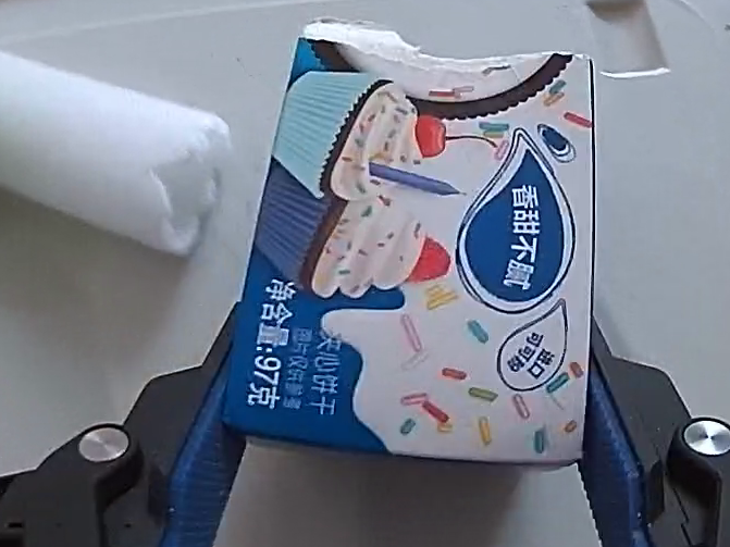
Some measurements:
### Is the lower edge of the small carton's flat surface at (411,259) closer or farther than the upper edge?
Closer

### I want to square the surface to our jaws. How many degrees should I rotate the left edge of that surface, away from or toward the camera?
Turn it toward the camera by 4 deg

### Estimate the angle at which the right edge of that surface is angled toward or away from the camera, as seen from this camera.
Toward the camera by 4 deg

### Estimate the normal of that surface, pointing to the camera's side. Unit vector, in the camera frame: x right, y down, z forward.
(-0.13, -0.28, -0.95)

